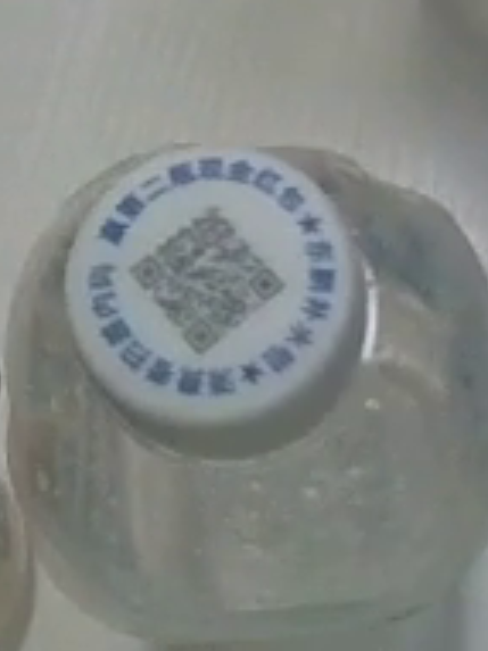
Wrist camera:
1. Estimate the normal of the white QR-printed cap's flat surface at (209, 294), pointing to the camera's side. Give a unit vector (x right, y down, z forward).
x=-0.11, y=-0.21, z=-0.97
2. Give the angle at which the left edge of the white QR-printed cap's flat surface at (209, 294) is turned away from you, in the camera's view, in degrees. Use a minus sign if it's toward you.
8
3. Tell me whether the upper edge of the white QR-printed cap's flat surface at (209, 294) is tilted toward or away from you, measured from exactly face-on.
away
